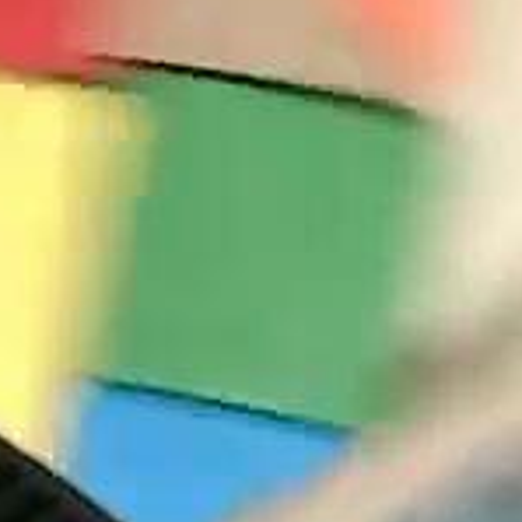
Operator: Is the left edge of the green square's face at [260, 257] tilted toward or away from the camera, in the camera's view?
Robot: toward the camera
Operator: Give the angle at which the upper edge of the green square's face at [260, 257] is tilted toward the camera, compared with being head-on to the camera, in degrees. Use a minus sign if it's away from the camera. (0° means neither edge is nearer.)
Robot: 20
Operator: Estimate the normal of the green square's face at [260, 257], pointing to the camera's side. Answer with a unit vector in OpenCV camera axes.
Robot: (0.22, 0.34, -0.92)
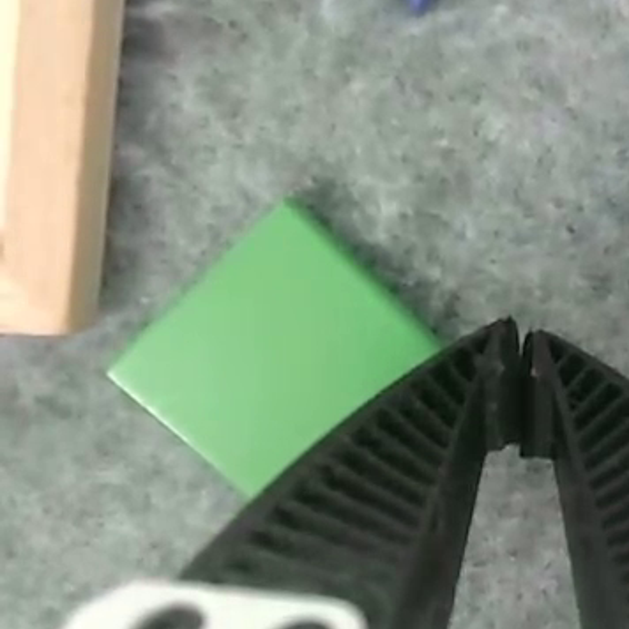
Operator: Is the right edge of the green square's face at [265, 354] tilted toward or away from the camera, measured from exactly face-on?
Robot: toward the camera
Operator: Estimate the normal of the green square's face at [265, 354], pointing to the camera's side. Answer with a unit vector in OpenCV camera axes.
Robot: (-0.20, 0.13, -0.97)
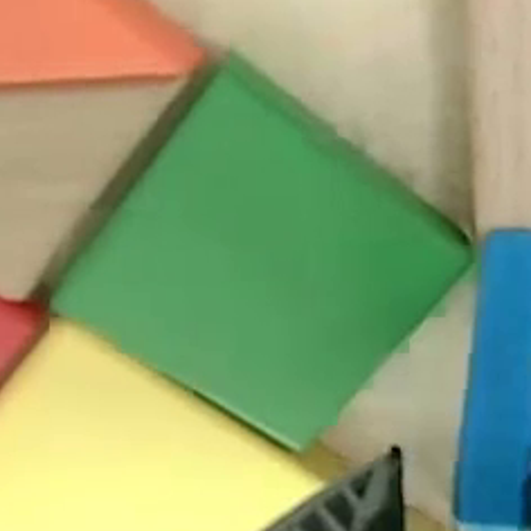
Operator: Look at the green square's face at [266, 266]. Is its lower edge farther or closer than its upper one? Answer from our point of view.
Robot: farther
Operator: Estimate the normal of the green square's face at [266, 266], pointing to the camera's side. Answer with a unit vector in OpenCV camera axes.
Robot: (-0.01, 0.46, -0.89)
